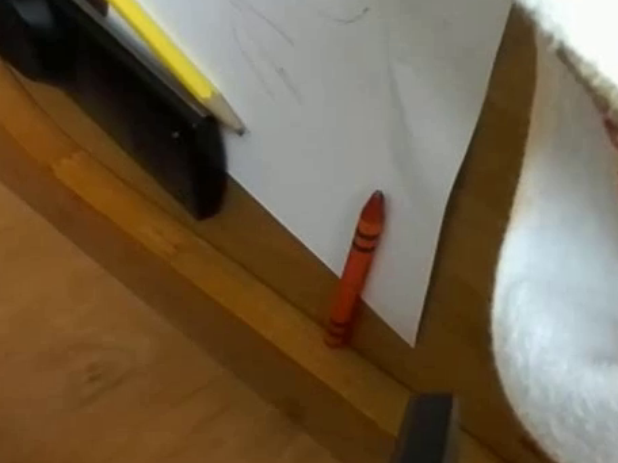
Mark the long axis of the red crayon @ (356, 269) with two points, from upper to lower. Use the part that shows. (379, 191) and (333, 347)
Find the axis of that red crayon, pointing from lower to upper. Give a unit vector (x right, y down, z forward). (0.16, -0.66, -0.73)
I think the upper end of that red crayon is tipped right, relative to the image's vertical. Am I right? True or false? true
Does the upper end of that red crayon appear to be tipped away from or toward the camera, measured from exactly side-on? toward
